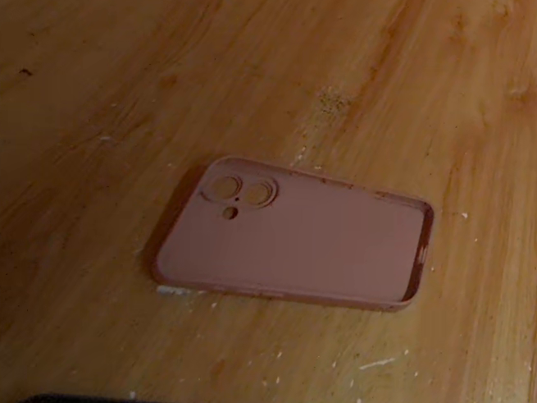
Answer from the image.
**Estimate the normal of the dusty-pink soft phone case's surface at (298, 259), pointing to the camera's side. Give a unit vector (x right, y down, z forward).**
[0.26, -0.44, -0.86]

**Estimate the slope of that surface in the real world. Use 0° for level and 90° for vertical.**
1 degree

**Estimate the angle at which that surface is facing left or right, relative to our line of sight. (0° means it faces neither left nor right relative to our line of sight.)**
18 degrees right

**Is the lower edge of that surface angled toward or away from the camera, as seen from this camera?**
Toward

